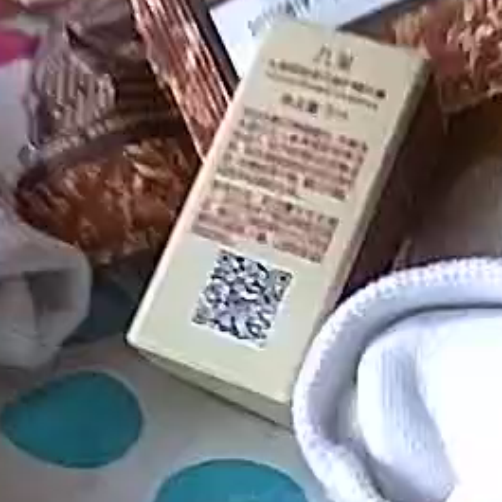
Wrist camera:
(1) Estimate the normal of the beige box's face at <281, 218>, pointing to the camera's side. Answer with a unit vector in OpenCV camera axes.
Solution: [-0.25, -0.32, -0.92]
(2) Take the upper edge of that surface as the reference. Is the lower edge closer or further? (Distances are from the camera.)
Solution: Closer
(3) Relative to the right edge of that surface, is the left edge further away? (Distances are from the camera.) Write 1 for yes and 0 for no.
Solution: 1
